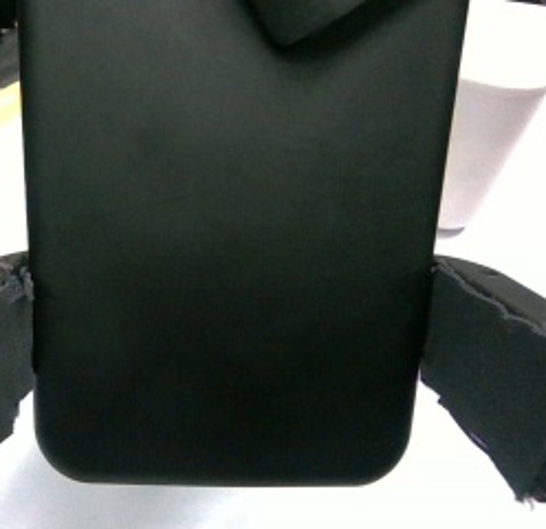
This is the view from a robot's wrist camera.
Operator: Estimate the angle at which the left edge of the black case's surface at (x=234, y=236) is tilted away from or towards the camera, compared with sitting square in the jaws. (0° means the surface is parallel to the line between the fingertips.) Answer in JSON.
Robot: {"direction": "away", "degrees": 1}
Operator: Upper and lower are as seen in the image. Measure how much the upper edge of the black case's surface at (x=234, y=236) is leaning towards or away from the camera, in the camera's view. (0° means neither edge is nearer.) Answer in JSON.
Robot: {"direction": "towards", "degrees": 4}
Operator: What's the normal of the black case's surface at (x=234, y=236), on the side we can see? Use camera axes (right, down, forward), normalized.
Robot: x=0.17, y=0.13, z=-0.98
